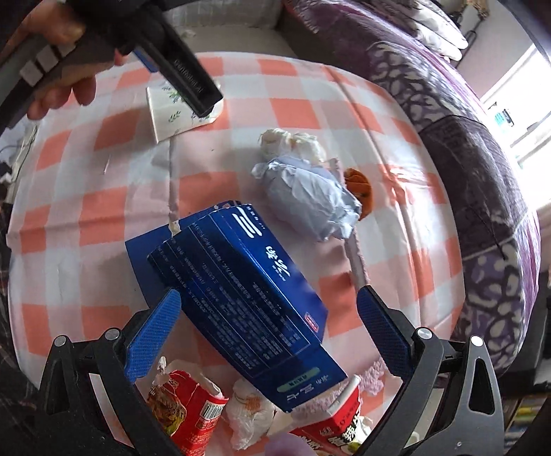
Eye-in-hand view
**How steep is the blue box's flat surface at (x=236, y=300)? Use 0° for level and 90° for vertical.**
10 deg

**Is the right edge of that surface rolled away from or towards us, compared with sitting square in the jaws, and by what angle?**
5 deg away

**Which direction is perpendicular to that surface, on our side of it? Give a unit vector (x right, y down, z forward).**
(0.12, -0.13, -0.98)

